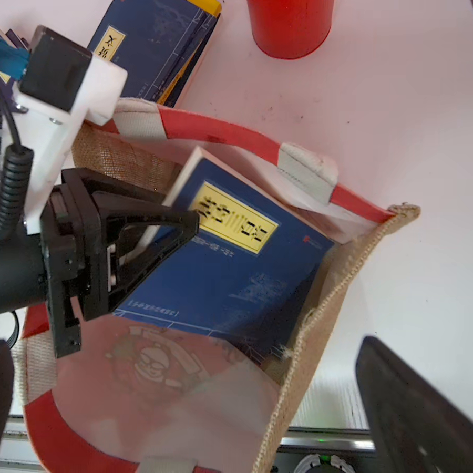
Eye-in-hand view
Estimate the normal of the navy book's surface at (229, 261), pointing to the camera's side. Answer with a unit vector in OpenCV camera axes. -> [0.38, 0.66, -0.65]
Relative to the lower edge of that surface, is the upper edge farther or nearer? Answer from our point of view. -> nearer
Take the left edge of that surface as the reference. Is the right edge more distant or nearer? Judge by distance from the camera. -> more distant
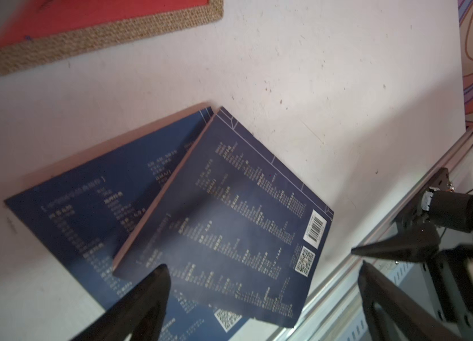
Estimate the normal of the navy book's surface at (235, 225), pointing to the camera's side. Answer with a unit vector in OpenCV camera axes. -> [0.44, 0.06, -0.90]
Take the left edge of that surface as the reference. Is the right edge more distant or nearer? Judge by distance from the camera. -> more distant
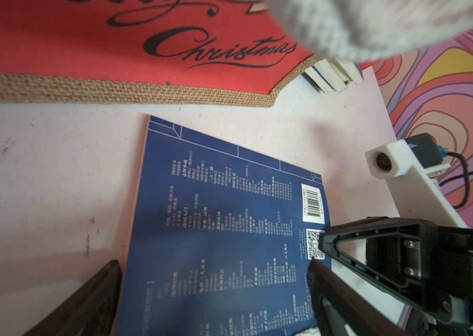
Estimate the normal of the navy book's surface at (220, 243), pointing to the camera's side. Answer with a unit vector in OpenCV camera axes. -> [0.65, -0.24, -0.72]
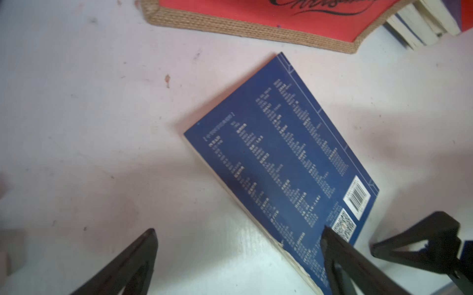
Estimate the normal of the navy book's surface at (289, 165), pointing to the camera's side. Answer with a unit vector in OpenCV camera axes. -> [0.36, -0.12, -0.92]
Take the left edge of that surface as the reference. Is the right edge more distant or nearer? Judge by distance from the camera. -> more distant
